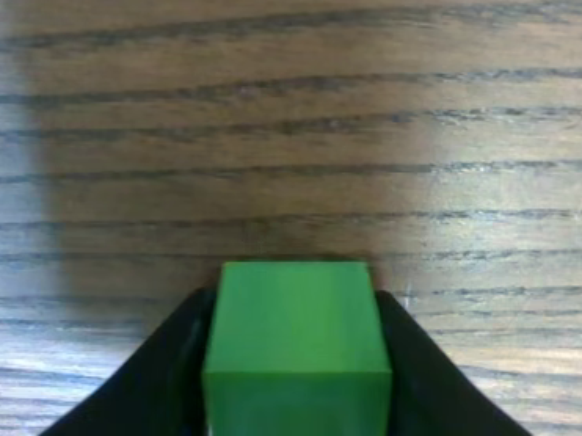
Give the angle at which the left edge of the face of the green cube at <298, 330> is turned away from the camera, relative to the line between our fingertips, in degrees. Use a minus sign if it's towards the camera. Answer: 0
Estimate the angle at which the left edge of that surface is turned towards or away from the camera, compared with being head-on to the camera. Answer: towards the camera by 2°
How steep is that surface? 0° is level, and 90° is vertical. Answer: 81°
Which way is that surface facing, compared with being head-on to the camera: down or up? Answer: up
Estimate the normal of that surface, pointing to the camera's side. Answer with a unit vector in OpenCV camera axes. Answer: [0.01, -0.81, -0.59]
